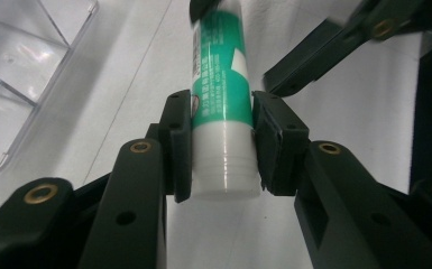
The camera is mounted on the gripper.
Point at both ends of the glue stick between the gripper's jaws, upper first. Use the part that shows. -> (213, 2) and (229, 199)
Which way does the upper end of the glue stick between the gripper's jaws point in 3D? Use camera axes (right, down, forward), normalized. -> (-0.06, -0.95, 0.32)
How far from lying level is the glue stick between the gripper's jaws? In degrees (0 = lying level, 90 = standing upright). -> 5 deg
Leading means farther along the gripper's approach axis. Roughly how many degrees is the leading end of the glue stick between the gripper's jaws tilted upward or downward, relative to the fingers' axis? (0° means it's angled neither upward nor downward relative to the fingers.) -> Up by 54 deg
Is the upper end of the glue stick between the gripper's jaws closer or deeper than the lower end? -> Deeper
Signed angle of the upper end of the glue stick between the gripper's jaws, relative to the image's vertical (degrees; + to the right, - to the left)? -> -5
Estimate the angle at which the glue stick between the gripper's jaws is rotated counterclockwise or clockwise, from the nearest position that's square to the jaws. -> CCW by 4 deg
